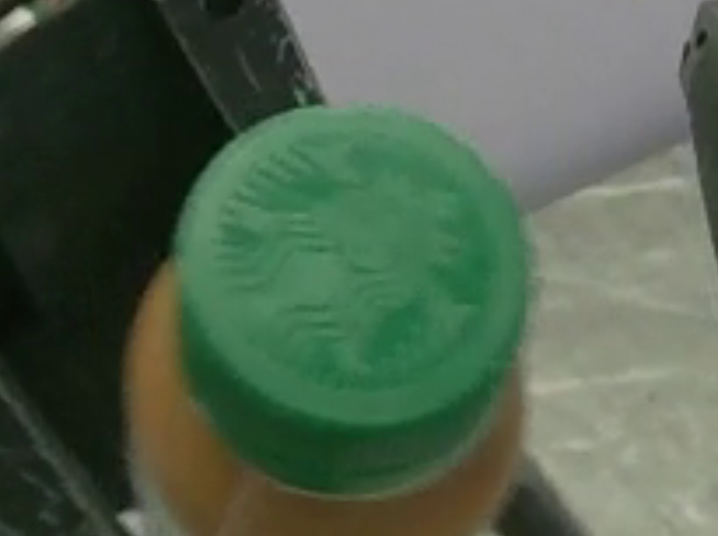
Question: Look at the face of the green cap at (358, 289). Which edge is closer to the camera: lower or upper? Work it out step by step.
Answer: Normal (right, down, forward): [0.06, -0.29, -0.95]
Result: The lower edge.

